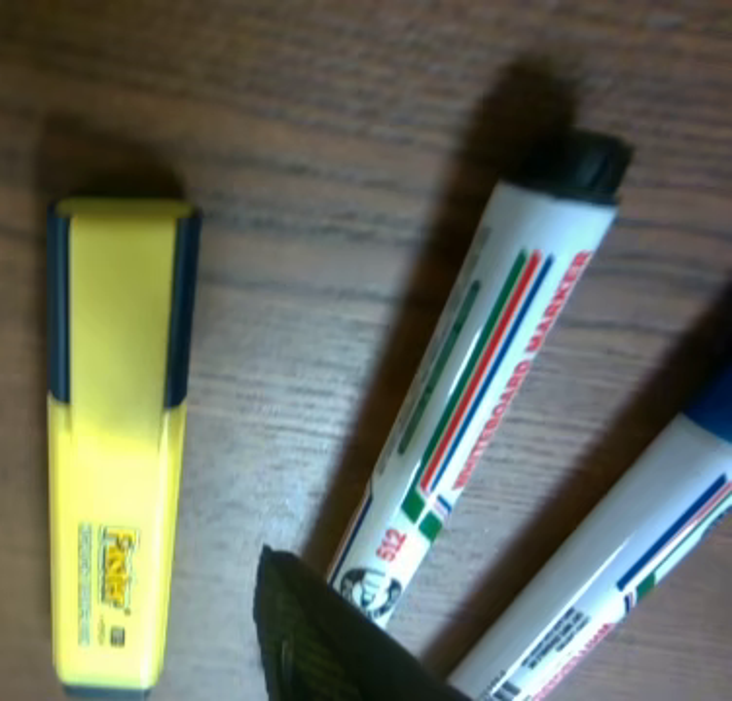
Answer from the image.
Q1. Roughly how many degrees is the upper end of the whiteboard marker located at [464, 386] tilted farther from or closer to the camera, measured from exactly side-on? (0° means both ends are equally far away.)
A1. Closer by 25 degrees.

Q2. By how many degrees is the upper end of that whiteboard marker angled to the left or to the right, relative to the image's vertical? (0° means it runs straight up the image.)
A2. Right by 25 degrees.

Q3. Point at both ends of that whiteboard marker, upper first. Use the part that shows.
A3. [581, 132] and [359, 612]

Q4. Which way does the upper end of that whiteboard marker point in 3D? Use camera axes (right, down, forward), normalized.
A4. (0.30, -0.88, -0.37)

